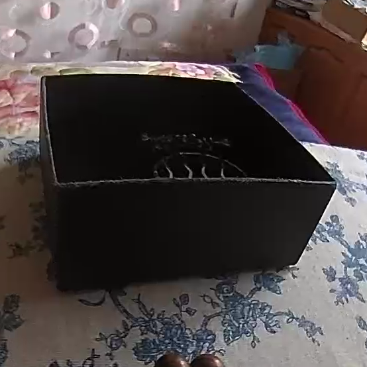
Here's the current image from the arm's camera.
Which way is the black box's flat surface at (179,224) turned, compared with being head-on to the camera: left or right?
Right.
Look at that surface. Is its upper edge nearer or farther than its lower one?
Nearer.
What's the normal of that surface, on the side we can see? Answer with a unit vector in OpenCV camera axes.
x=0.31, y=0.57, z=-0.76
